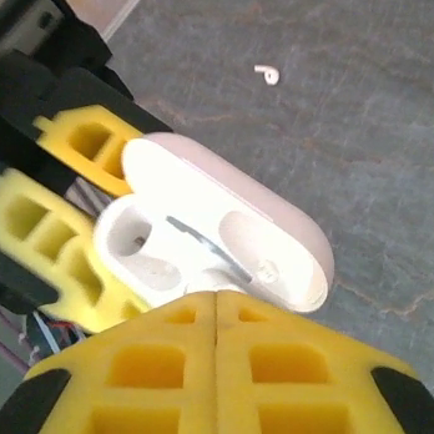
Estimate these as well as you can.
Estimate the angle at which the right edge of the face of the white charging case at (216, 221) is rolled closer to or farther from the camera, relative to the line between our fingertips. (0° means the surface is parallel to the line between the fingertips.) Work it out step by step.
Normal (right, down, forward): x=-0.58, y=0.44, z=-0.68
Line between the fingertips: x=1.00, y=0.00, z=0.00
Result: Closer by 36 degrees
